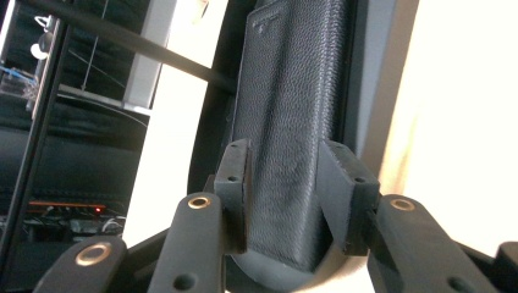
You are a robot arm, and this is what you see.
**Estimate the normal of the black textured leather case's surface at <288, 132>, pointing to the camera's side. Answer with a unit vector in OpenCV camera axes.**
(-0.71, -0.17, -0.69)

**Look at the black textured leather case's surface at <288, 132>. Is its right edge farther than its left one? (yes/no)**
No.

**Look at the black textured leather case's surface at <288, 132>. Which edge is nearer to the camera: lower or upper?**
The lower edge.

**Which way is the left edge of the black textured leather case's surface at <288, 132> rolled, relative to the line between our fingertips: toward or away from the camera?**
Away.

